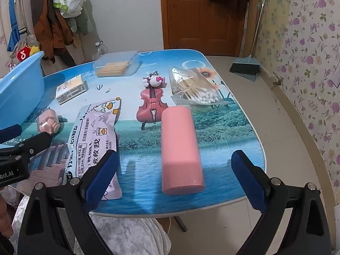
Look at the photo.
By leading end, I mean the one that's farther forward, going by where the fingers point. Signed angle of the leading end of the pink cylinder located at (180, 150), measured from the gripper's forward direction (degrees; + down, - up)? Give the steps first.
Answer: Ends: upper (176, 106); lower (183, 194)
Axis, lower to upper (right, down, forward): (-0.03, -0.78, 0.63)
Fingers: (0.03, -0.37, 0.93)
Result: -29
